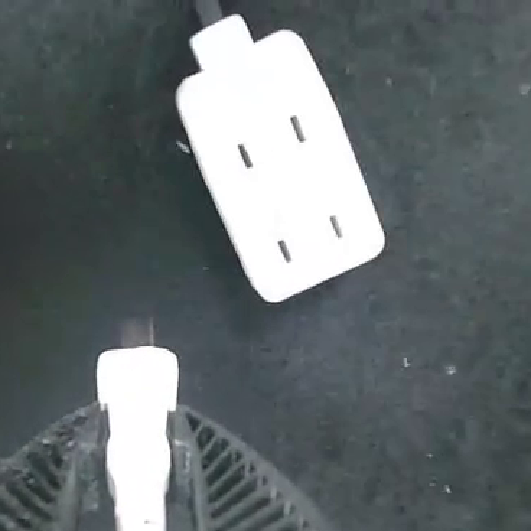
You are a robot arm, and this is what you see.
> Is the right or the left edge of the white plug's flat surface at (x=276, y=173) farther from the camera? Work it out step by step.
Normal (right, down, forward): (0.14, 0.14, -0.98)
Result: the right edge
